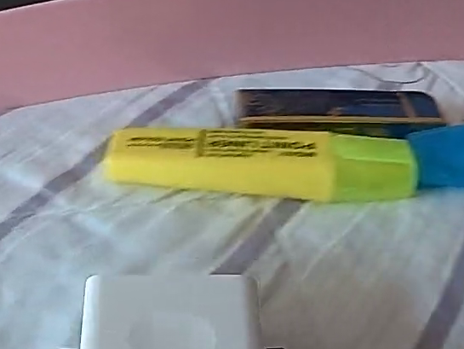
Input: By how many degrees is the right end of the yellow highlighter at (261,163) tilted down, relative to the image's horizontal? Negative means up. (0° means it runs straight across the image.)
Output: 4
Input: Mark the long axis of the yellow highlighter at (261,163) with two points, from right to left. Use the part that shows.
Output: (418,176) and (103,154)
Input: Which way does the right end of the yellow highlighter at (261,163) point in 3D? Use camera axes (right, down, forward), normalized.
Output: x=1.00, y=0.06, z=-0.03
